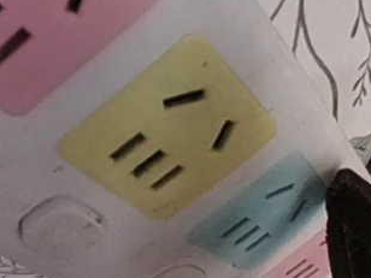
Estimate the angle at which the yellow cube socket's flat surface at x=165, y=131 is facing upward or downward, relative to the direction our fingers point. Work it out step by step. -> Normal (right, down, forward): x=0.34, y=0.58, z=-0.74
Fingers: x=-0.07, y=-0.72, z=0.70
Result: 8 degrees upward
